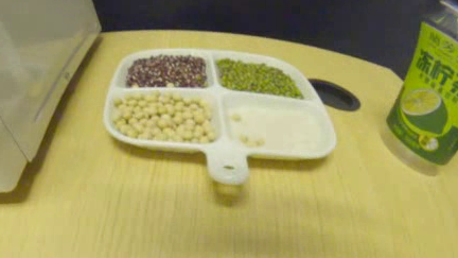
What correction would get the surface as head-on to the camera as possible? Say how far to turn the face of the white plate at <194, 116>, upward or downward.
turn it 53 deg down

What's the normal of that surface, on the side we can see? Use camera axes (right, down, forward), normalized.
[0.09, -0.78, -0.62]

